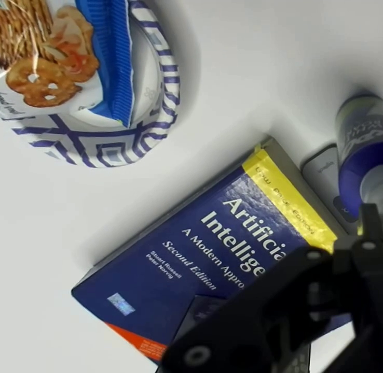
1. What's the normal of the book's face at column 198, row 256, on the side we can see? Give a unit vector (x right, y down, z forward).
[-0.34, 0.40, -0.85]
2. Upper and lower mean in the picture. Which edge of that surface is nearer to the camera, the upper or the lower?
Upper
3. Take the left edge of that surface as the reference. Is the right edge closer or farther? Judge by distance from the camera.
Closer
